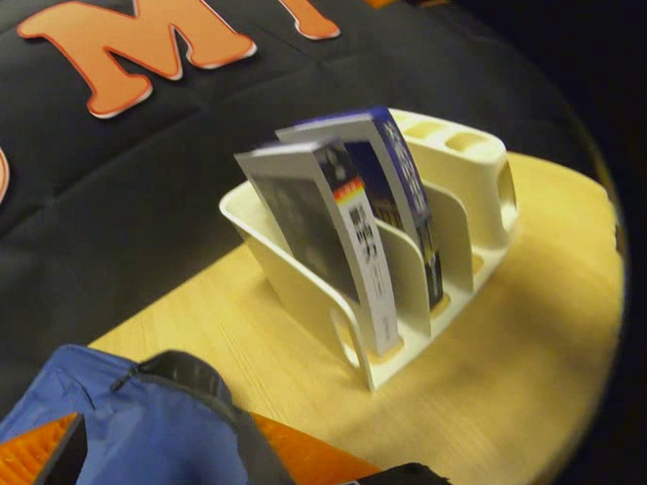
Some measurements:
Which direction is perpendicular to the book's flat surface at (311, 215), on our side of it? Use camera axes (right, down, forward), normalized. (-0.76, 0.50, -0.41)
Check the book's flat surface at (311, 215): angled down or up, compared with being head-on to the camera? down
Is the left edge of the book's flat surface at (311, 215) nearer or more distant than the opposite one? more distant
